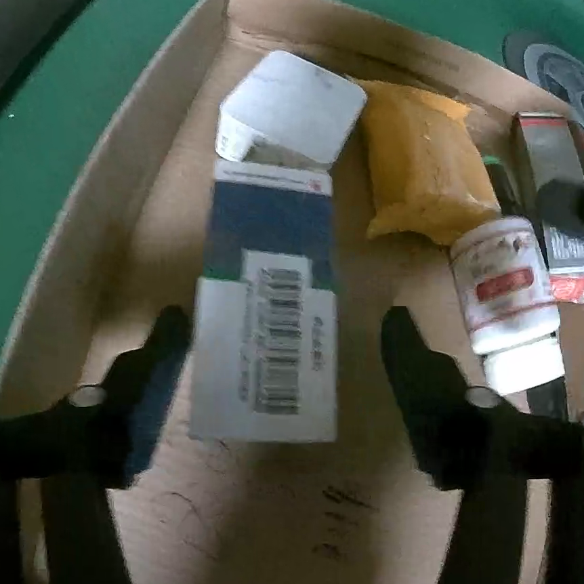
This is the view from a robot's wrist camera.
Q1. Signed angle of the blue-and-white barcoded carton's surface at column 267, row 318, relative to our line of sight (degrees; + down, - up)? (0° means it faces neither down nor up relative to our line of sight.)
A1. -15

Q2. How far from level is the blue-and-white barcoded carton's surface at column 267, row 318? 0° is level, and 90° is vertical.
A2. 6°

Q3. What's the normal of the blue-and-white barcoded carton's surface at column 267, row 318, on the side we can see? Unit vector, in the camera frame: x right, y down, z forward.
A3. (0.16, -0.31, -0.94)

